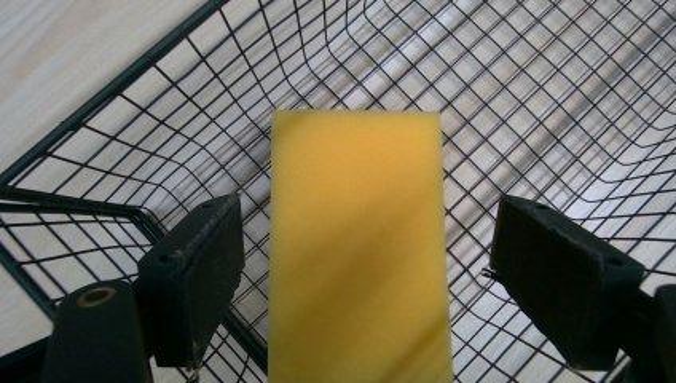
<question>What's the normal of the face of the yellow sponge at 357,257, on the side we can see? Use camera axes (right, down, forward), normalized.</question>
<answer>x=0.04, y=-0.14, z=-0.99</answer>
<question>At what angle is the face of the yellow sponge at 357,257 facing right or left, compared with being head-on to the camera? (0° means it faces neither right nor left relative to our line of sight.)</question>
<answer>5 degrees right</answer>
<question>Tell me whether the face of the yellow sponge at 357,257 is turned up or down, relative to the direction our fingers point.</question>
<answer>up</answer>
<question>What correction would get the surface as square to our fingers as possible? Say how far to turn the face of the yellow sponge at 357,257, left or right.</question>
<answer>turn it 2 degrees left</answer>
